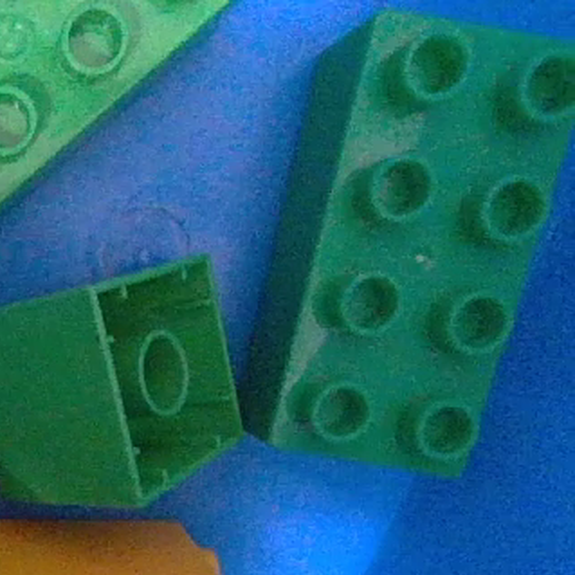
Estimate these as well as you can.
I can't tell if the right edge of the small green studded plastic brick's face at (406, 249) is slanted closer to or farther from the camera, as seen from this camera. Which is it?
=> farther
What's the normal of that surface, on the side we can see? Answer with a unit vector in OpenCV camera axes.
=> (0.34, 0.03, -0.94)
